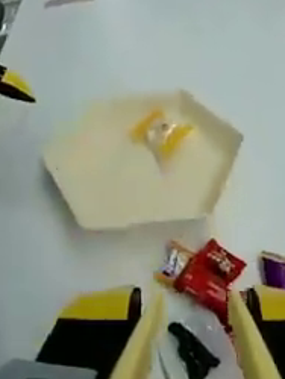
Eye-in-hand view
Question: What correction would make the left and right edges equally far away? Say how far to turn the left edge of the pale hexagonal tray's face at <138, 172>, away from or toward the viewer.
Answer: turn it toward the viewer by 7 degrees

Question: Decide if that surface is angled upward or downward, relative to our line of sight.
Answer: up

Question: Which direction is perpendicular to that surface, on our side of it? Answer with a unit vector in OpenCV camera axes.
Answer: [-0.08, -0.61, -0.79]

